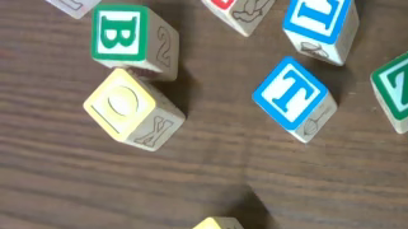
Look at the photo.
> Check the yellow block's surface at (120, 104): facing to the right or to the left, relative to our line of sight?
To the left
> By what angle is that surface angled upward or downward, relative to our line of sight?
Upward by 14 deg
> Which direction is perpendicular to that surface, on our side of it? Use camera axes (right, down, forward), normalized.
x=-0.44, y=-0.20, z=-0.87
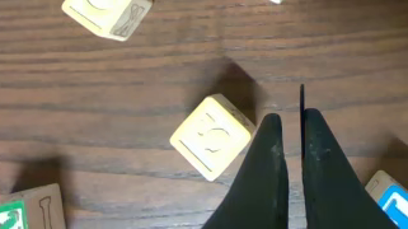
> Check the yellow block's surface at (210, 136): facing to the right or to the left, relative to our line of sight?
To the left
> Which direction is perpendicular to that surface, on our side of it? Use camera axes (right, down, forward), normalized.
x=-0.20, y=0.09, z=-0.98
